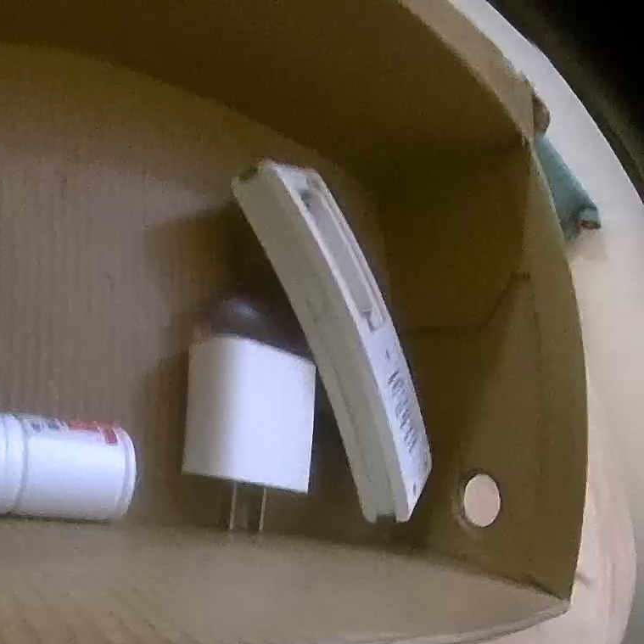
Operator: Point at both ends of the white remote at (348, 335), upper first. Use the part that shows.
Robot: (273, 158) and (387, 524)
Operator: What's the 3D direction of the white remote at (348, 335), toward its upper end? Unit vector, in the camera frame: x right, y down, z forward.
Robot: [-0.27, -0.96, 0.07]
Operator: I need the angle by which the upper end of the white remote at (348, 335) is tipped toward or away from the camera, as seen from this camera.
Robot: away by 3°
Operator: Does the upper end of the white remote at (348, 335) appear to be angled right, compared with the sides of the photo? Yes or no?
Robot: no
